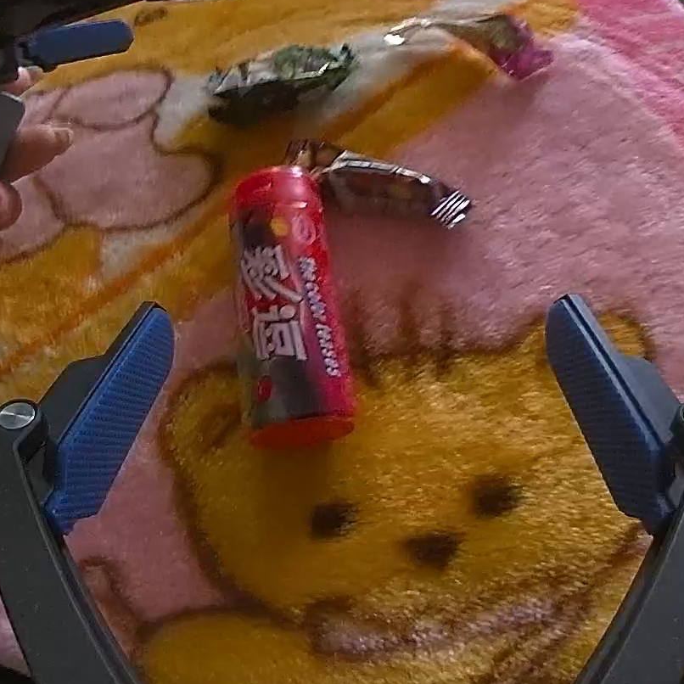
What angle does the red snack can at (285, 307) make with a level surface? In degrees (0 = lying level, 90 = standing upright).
2 deg.
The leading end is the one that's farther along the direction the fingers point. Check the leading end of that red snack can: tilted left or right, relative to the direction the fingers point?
Left.
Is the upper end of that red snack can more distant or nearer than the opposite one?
More distant.
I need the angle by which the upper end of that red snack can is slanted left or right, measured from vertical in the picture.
Left by 7 deg.
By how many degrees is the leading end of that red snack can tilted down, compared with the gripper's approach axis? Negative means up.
-34
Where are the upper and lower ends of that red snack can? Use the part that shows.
(271, 167) and (303, 446)
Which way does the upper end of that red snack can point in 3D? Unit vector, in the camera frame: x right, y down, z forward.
[-0.16, -0.91, 0.39]
